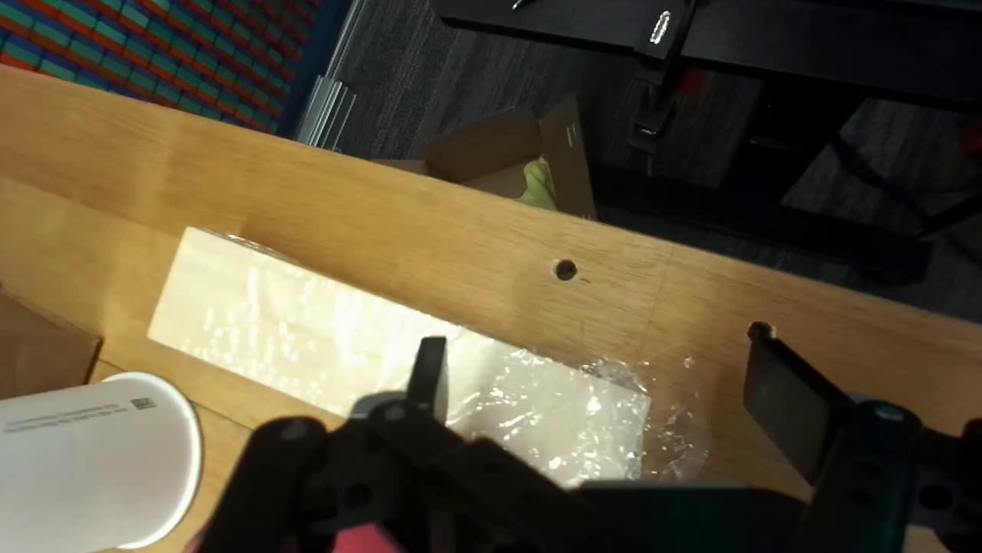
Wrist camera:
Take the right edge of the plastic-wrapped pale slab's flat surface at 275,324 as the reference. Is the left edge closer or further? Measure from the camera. Further.
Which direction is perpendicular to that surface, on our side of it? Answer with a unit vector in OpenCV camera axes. (-0.15, -0.03, -0.99)
